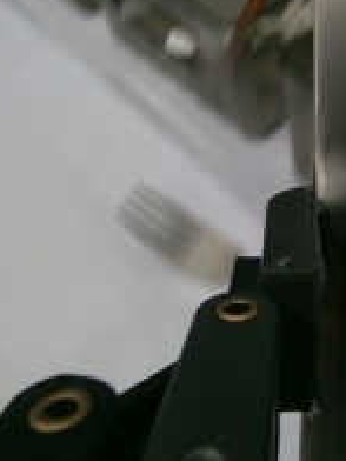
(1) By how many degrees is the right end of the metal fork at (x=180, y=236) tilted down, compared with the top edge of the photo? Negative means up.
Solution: 32
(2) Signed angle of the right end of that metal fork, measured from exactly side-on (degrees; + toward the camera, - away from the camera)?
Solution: 31
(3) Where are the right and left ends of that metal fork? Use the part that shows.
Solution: (x=235, y=270) and (x=123, y=200)
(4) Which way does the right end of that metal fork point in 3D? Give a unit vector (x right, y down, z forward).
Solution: (0.71, 0.46, -0.53)
